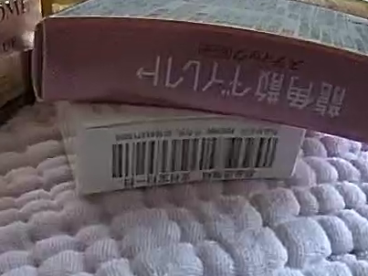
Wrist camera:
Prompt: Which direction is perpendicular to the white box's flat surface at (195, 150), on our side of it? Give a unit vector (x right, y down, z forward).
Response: [0.27, 0.41, -0.87]

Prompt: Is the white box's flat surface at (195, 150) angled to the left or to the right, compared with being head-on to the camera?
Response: right

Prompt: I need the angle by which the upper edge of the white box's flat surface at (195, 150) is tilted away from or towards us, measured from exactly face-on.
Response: 27° towards

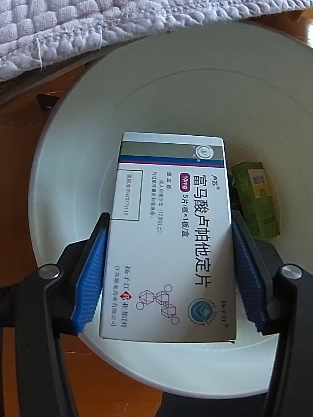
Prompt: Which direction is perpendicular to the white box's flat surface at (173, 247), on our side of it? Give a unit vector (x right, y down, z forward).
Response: [0.05, -0.41, -0.91]

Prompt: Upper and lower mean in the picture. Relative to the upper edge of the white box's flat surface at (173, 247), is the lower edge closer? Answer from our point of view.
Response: yes

